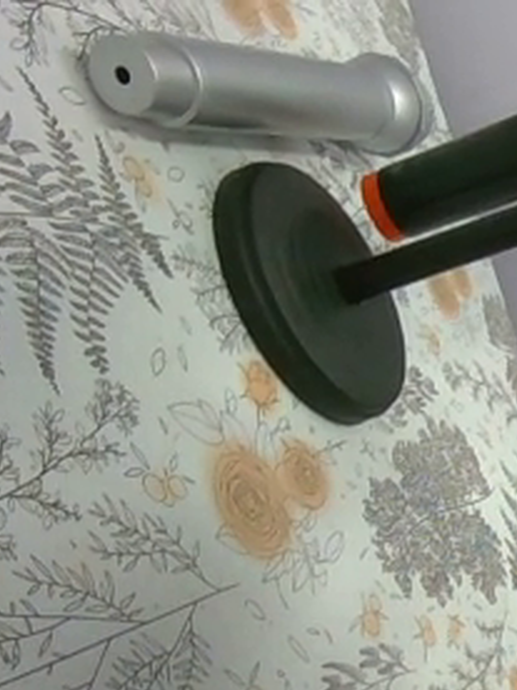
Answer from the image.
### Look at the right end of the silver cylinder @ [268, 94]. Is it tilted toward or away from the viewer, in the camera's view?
away

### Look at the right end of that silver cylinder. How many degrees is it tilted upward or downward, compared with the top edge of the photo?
8 deg down

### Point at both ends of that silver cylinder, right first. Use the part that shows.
[425, 115] and [87, 69]

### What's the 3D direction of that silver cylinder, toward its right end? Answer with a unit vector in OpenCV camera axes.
[0.53, -0.18, 0.83]

